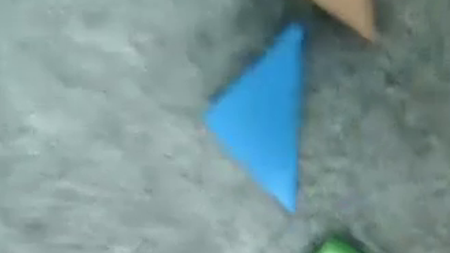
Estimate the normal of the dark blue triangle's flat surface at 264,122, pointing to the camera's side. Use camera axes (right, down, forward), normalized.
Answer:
x=-0.18, y=0.08, z=-0.98
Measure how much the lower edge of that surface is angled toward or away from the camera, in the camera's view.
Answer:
4° away
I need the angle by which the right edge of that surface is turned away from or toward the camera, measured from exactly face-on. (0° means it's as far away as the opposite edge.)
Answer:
7° toward
